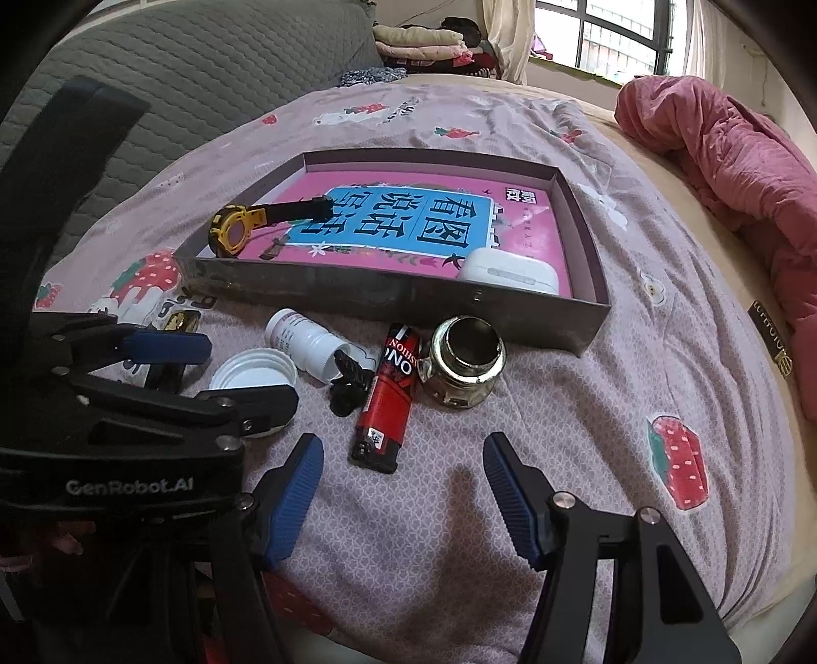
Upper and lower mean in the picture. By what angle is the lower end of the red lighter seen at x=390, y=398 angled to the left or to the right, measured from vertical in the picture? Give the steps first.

Ends: lower x=371, y=470; upper x=408, y=327
Result: 15° to the left

